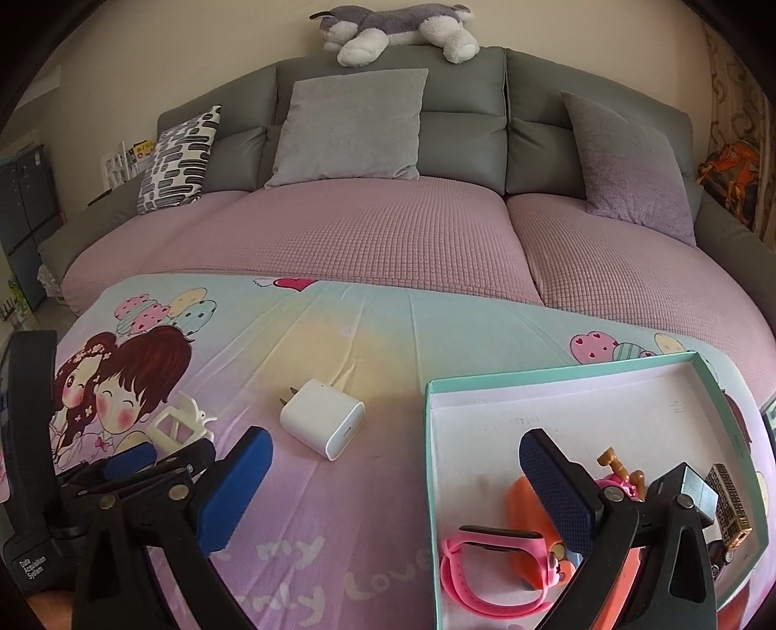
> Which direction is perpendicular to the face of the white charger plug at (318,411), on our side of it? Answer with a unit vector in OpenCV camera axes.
[-0.04, -0.77, -0.63]
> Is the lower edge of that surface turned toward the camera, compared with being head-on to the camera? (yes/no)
Yes.
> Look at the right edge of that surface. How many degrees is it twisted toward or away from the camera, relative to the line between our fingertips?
Toward by 2°.
